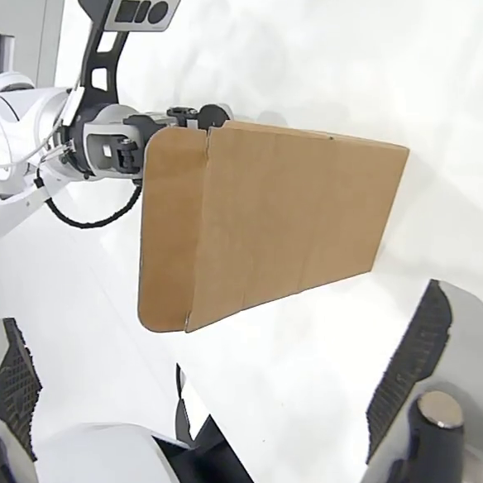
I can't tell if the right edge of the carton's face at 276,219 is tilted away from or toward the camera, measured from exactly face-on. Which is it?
away from the camera

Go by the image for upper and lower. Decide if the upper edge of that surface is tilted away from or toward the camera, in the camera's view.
toward the camera

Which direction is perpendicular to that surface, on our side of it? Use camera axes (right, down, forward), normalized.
(0.69, 0.32, -0.65)

